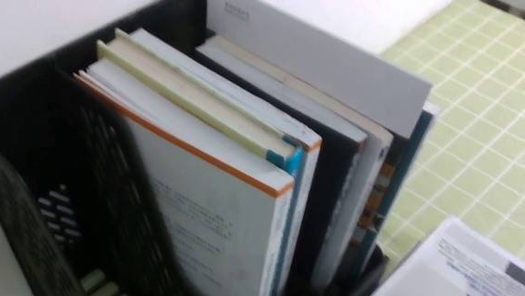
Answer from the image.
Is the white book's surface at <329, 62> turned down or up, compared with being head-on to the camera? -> Down
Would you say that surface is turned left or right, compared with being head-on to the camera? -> Left
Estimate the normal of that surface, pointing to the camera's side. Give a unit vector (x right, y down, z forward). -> [-0.66, 0.38, -0.65]
